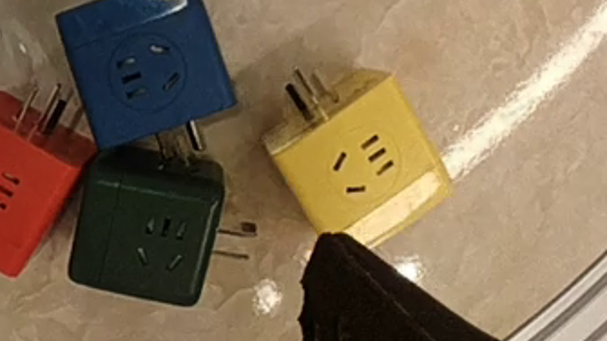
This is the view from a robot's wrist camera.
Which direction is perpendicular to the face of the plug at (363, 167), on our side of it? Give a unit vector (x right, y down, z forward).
x=0.14, y=0.19, z=-0.97
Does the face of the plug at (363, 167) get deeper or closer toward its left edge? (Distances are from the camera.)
Closer
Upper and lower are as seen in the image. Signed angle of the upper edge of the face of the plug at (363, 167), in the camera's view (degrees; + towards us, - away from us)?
11
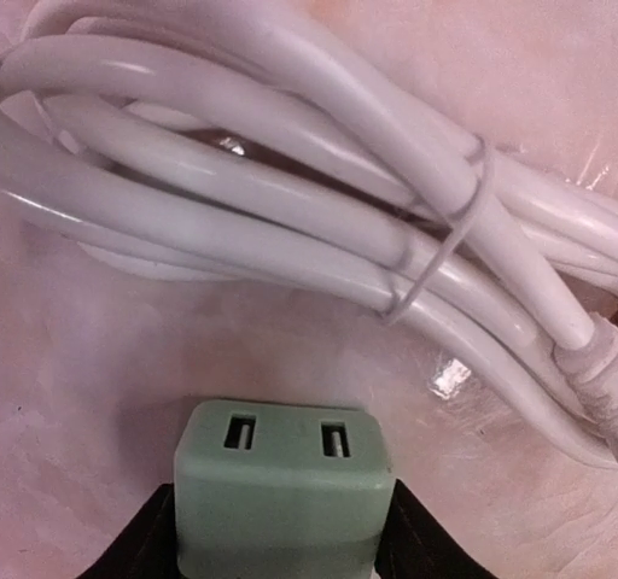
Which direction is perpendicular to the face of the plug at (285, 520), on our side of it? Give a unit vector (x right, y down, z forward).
x=0.09, y=0.12, z=-0.99
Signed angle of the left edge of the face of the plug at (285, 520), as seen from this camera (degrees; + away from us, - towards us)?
-2
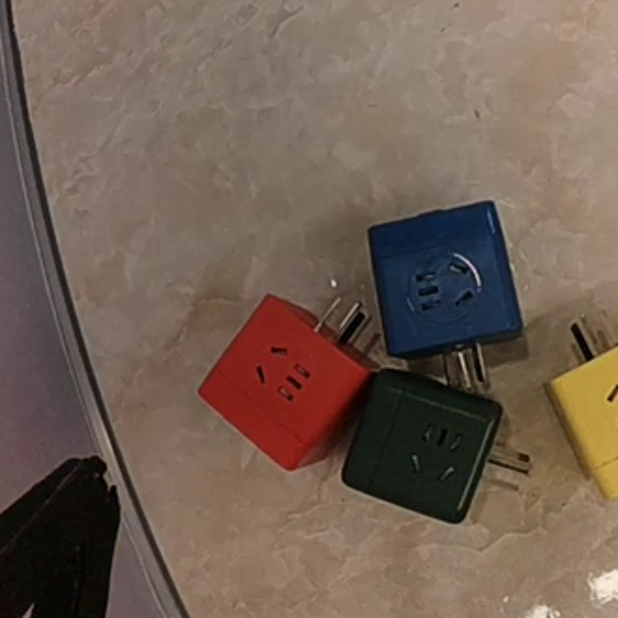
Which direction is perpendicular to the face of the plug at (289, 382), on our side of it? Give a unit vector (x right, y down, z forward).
x=-0.30, y=-0.13, z=-0.94
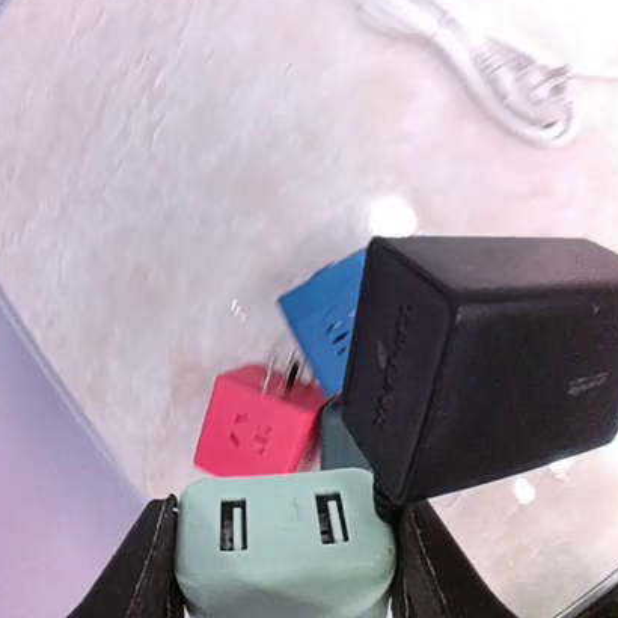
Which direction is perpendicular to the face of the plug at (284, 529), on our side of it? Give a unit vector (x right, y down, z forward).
x=0.04, y=-0.83, z=-0.56
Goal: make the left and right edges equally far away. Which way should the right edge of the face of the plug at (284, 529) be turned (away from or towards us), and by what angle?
Turn it 1° towards us
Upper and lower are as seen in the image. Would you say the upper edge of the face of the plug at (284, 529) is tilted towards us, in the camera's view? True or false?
False
